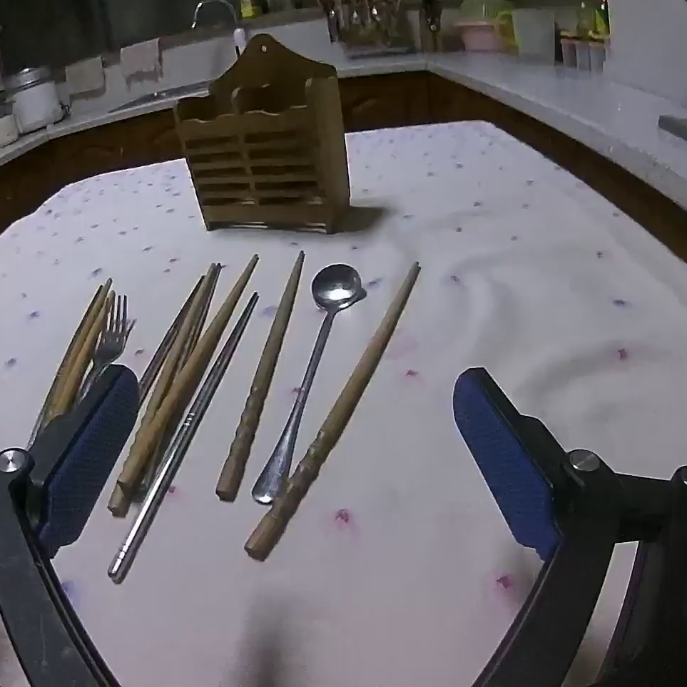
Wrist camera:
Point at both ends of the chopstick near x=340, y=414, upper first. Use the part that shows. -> x=418, y=263 and x=251, y=557
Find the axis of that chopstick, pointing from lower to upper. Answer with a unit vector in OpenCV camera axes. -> [0.38, -0.62, 0.68]
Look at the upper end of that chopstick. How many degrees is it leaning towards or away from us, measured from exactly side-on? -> 41° away
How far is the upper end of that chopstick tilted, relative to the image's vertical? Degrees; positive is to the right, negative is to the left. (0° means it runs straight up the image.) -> 29
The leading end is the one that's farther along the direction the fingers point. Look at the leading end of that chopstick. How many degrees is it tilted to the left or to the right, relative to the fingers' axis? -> 29° right
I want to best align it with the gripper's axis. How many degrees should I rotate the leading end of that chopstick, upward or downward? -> turn it 17° down
